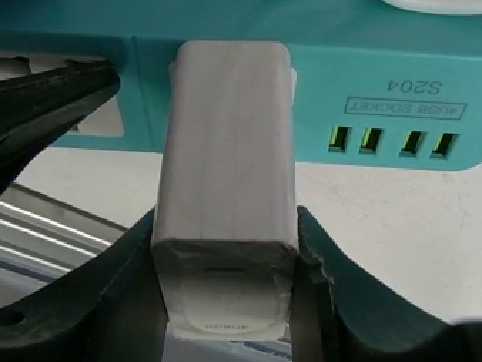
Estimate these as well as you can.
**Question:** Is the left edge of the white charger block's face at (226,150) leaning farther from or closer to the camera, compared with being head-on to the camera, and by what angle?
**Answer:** farther from the camera by 4 degrees

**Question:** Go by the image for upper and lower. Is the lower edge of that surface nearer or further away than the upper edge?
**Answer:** nearer

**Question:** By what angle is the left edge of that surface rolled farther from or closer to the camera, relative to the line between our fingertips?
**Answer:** farther from the camera by 1 degree

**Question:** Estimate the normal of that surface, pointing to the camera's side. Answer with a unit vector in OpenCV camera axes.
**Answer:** (-0.04, -0.52, -0.85)

